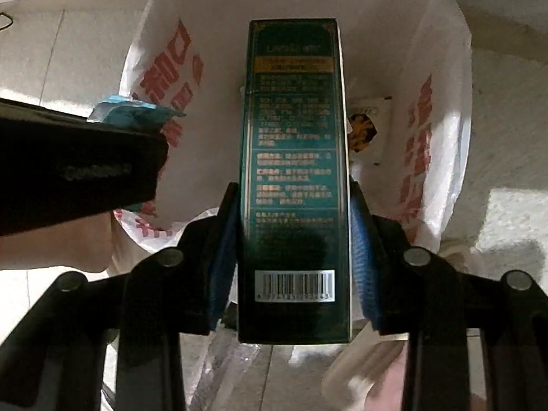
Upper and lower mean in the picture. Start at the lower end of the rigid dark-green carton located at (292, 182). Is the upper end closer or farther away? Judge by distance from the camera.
Farther away.

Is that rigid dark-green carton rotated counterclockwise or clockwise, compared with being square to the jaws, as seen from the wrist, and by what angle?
0 degrees.

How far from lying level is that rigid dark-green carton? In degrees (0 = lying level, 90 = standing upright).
16 degrees.

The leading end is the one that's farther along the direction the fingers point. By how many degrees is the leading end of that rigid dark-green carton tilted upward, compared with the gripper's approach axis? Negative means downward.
50

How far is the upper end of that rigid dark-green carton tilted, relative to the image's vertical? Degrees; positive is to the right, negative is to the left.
0

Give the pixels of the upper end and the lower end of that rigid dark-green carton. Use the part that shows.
(293, 17) and (293, 345)

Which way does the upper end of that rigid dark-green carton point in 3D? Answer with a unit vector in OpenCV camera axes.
(0.02, -0.99, 0.15)

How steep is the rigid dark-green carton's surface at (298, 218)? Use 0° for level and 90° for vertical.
19 degrees.

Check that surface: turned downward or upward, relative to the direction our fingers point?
Up.

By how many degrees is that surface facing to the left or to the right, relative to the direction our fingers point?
0 degrees.

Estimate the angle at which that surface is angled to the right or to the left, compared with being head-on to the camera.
0 degrees.

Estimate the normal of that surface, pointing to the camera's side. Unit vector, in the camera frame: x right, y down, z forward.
(-0.06, -0.16, -0.98)

